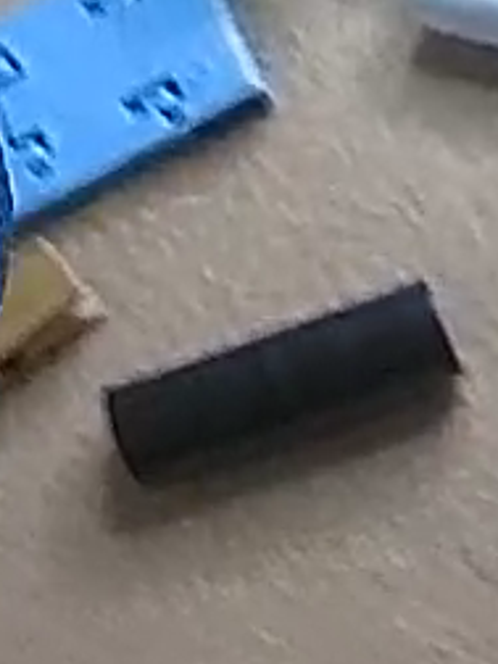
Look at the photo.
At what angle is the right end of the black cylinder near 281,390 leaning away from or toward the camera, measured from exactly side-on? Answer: 7 degrees toward the camera
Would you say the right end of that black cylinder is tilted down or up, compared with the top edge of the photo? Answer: up
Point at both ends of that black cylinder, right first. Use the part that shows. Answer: 446,330 and 116,445
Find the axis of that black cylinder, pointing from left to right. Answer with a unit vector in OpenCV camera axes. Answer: [0.93, -0.35, -0.12]
